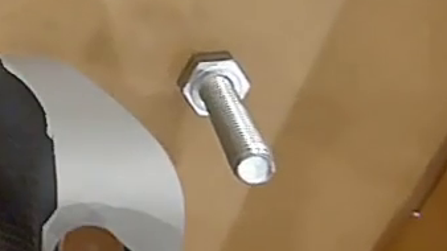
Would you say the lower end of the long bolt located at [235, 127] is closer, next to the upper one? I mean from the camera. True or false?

true

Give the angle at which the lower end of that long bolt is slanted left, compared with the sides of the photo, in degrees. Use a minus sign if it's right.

-27

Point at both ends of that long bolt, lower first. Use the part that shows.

[262, 183] and [208, 73]

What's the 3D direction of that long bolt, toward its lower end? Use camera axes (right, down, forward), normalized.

[0.23, 0.51, -0.83]

